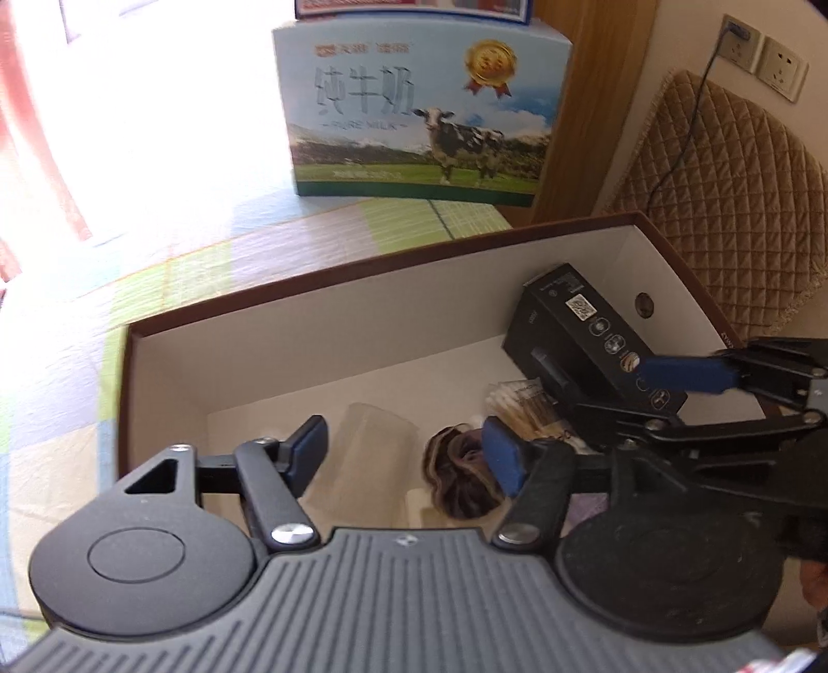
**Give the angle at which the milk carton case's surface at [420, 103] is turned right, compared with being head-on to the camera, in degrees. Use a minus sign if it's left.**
-2

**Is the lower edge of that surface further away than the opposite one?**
Yes.

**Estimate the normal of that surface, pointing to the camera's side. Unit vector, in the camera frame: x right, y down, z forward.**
(-0.04, 0.81, -0.58)

